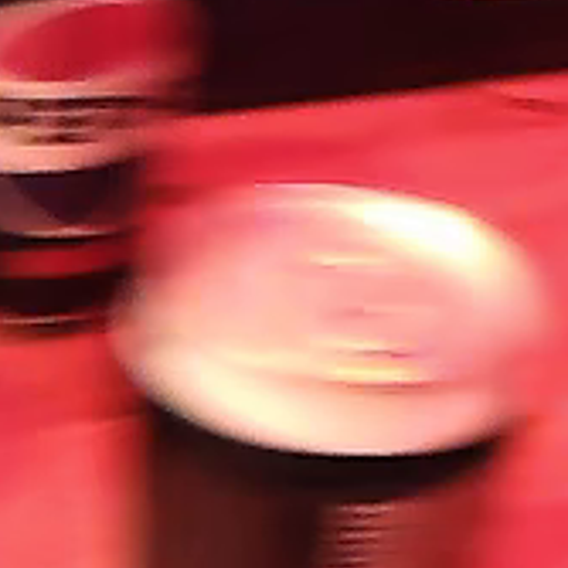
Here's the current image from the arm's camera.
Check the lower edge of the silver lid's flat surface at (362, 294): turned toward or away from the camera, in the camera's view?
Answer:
toward the camera
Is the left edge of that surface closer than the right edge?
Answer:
yes
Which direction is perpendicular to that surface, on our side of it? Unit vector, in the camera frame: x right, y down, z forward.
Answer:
(0.11, -0.80, -0.59)
